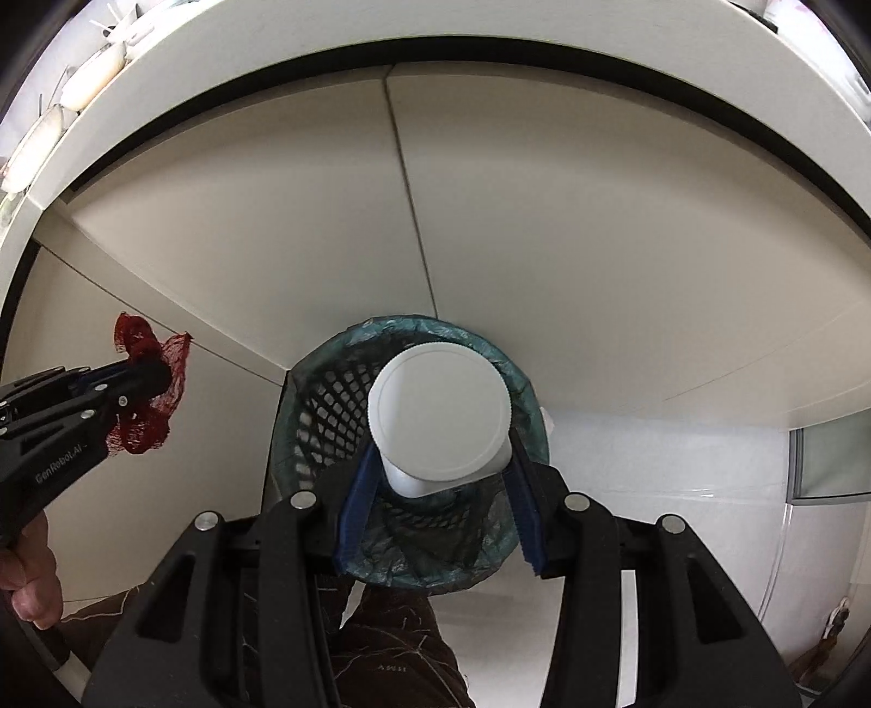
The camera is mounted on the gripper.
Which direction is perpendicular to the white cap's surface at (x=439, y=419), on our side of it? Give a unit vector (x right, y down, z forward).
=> x=-0.04, y=-0.44, z=-0.90
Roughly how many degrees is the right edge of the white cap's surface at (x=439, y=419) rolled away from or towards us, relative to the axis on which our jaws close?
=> towards us by 1°
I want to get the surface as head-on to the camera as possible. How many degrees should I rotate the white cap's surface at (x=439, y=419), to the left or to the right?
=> turn it to the right by 1°
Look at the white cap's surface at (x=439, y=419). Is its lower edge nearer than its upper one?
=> yep
